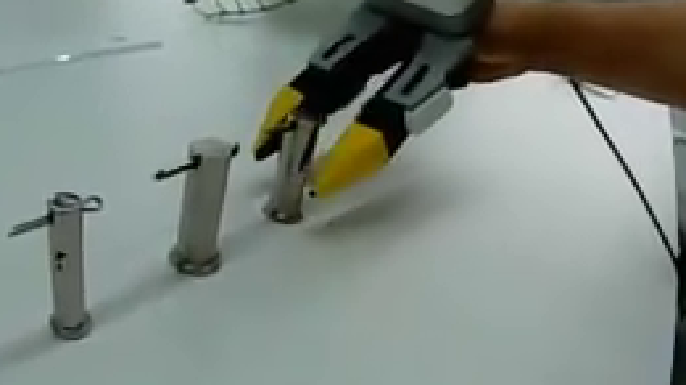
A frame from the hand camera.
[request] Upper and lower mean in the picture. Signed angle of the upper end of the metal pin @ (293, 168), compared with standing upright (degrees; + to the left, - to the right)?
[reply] 0
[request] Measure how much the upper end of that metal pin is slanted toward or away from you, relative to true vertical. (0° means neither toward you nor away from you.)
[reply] Away by 8 deg
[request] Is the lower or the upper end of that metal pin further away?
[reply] Lower
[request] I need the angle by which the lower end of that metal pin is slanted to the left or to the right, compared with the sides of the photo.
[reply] Left by 13 deg
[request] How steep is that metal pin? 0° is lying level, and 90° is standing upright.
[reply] 82 deg
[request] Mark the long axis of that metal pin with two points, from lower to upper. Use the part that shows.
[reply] (281, 222) and (305, 115)
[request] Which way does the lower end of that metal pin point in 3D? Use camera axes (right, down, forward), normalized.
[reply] x=-0.25, y=0.91, z=0.33
